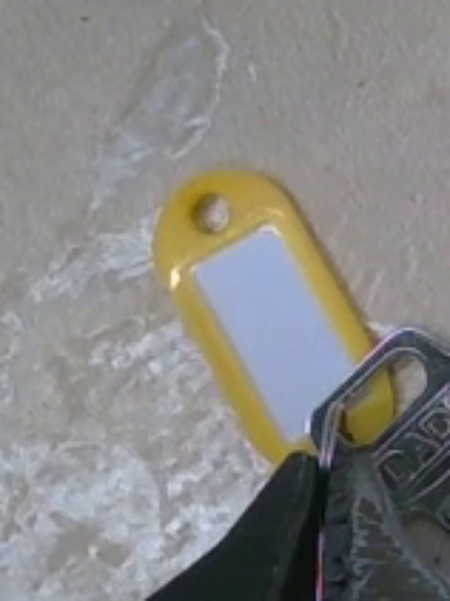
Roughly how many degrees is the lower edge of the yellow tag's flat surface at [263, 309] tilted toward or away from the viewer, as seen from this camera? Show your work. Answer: Normal (right, down, forward): x=-0.36, y=-0.09, z=-0.93
Result: Toward by 5°
